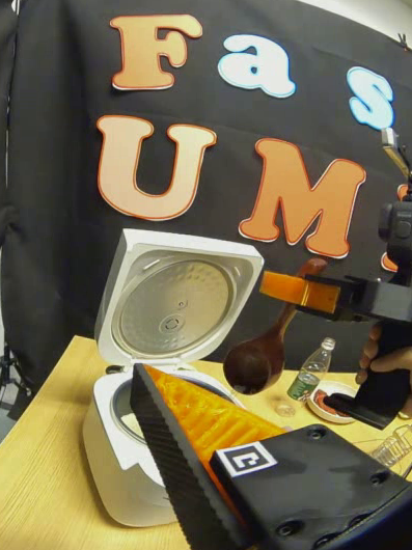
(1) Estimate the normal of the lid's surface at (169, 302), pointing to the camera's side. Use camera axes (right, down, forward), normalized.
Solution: (0.46, 0.53, -0.72)
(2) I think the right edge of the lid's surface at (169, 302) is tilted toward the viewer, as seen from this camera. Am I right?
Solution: no
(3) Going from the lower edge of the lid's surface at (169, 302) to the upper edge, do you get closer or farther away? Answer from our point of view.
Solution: closer
